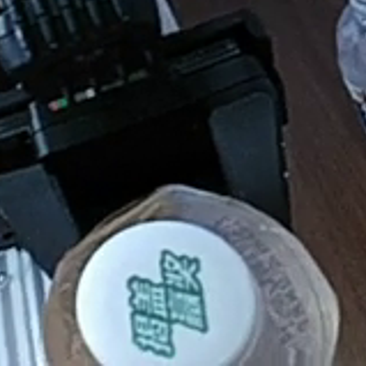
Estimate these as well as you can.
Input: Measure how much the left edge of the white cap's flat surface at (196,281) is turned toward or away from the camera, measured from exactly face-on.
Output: 4° away
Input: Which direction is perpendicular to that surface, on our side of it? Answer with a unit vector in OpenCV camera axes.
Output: x=-0.09, y=-0.22, z=-0.97
